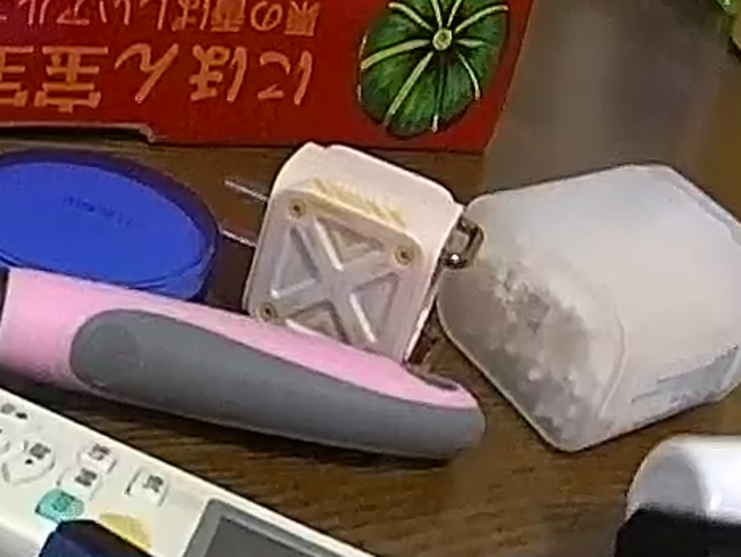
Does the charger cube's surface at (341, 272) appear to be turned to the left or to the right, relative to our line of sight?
Left
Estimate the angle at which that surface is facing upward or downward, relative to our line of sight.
22° down
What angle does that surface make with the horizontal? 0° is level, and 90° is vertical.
86°
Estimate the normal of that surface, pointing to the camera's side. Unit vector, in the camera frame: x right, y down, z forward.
[-0.27, 0.35, -0.90]
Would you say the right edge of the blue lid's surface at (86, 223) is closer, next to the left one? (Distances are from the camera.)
No
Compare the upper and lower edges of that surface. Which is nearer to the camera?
Lower
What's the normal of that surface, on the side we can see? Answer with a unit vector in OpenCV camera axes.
[0.28, -0.83, -0.49]
